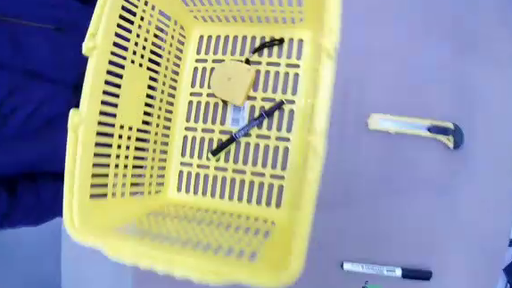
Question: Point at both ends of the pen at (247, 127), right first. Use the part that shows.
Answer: (284, 101) and (210, 155)

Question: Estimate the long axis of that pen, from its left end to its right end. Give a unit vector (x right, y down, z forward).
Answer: x=0.80, y=-0.58, z=-0.12

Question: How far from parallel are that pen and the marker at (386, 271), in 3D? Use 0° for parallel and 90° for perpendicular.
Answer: 40 degrees

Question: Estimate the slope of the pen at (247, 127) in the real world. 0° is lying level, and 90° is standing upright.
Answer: 1 degree

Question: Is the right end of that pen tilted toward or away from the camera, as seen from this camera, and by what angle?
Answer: Toward by 7 degrees

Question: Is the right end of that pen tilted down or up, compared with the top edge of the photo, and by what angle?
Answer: Up by 36 degrees

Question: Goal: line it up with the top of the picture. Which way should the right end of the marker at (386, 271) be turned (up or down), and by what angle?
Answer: Turn it up by 6 degrees

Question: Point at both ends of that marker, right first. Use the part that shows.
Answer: (432, 275) and (341, 265)

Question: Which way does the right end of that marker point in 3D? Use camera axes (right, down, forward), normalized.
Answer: x=0.97, y=0.06, z=-0.25

